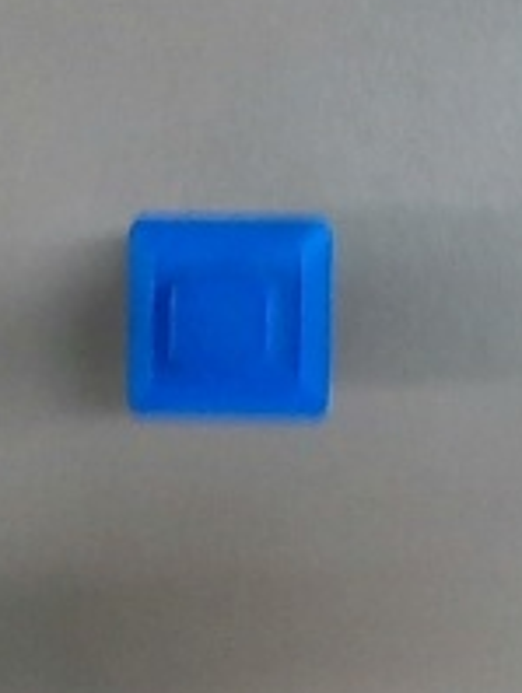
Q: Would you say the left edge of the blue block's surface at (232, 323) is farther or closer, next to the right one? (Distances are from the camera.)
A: Farther.
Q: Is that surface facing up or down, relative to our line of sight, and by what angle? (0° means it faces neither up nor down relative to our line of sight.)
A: Down by 3°.
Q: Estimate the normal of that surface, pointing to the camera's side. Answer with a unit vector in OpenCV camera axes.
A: [-0.16, 0.07, -0.98]
